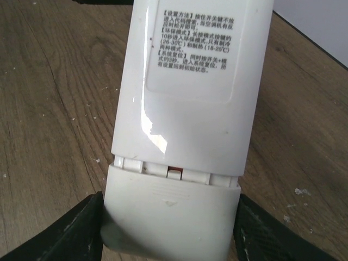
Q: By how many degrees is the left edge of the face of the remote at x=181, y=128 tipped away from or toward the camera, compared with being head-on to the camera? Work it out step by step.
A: Normal (right, down, forward): x=-0.05, y=0.00, z=-1.00
Result: 1 degree away
